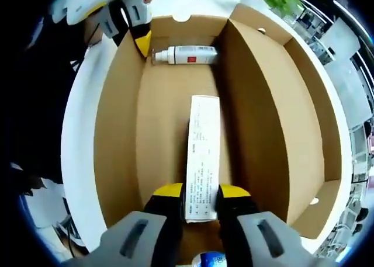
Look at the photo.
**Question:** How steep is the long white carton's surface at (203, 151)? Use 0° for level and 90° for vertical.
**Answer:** 1 degree.

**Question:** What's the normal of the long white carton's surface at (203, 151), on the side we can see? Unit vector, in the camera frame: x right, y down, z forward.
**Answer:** x=0.02, y=-0.25, z=-0.97

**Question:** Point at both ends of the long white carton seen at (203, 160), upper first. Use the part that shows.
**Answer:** (207, 95) and (197, 223)

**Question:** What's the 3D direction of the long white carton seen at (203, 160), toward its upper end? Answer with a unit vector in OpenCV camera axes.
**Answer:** x=0.10, y=-0.96, z=0.26

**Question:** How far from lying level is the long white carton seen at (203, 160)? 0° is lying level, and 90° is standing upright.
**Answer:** 1 degree.

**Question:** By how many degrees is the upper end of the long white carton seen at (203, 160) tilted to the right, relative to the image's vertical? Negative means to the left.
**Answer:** 4

